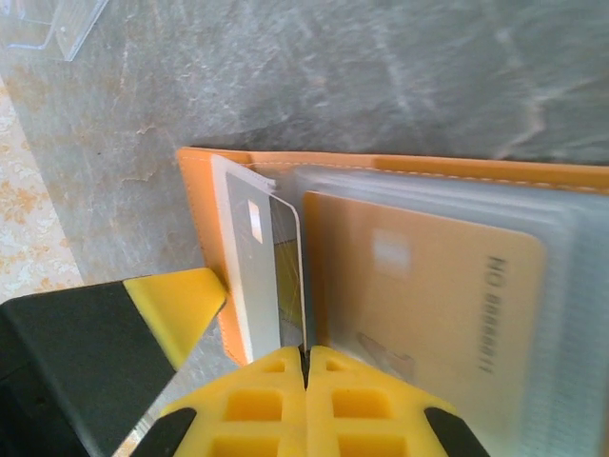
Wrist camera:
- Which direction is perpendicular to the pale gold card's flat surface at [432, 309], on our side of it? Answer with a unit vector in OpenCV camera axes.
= (-0.75, 0.25, -0.61)
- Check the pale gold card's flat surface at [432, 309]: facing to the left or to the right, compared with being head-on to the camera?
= Left.
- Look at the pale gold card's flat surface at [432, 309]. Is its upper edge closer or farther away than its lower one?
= Closer.
